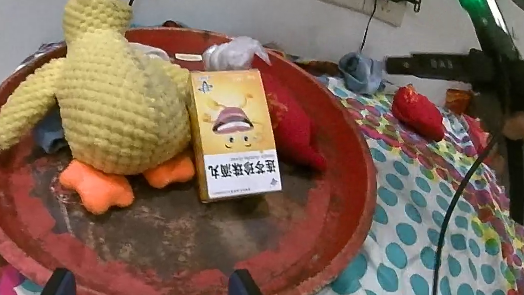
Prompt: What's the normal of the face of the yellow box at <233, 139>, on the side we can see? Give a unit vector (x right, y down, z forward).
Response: (0.36, -0.19, -0.91)

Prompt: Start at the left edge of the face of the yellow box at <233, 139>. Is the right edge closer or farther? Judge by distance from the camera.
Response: Farther.

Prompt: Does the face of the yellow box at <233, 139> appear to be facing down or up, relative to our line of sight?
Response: Up.

